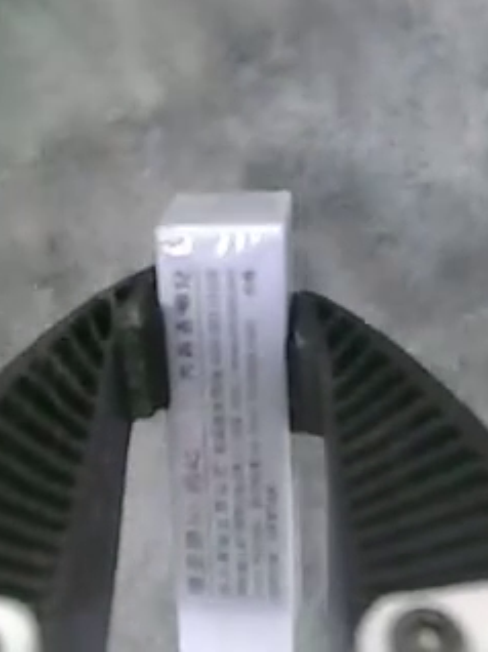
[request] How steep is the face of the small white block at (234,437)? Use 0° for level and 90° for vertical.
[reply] 9 deg.
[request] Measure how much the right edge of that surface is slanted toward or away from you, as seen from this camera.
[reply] Toward me by 9 deg.
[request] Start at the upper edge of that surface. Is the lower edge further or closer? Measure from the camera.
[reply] Further.
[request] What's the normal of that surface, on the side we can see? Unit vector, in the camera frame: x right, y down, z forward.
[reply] [-0.13, 0.38, -0.91]
